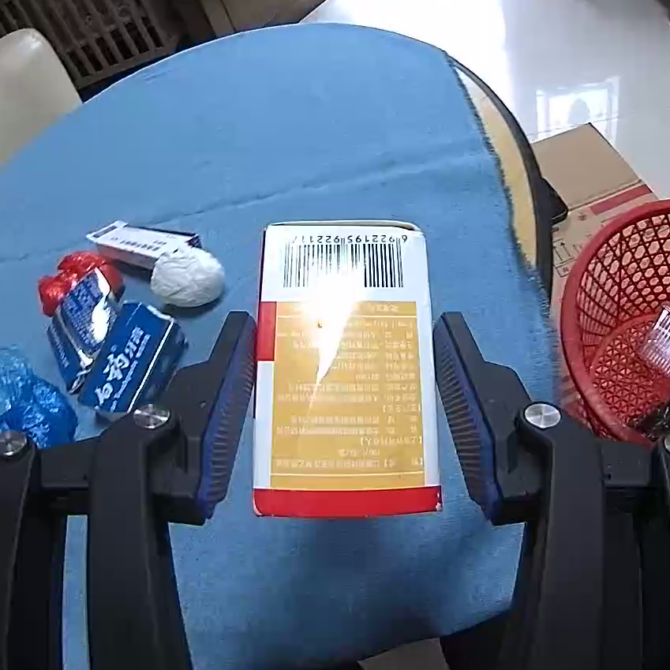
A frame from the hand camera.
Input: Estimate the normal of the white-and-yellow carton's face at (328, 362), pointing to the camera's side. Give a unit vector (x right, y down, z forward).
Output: x=0.00, y=-0.35, z=-0.94
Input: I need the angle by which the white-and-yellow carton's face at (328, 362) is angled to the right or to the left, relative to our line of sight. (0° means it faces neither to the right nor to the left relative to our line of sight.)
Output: 1° left
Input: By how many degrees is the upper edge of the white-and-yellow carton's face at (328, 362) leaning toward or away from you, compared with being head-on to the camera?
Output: 17° away
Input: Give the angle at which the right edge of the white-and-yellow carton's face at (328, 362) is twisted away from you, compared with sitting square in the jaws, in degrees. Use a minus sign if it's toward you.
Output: 0
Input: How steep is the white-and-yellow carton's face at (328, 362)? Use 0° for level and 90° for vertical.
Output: 20°
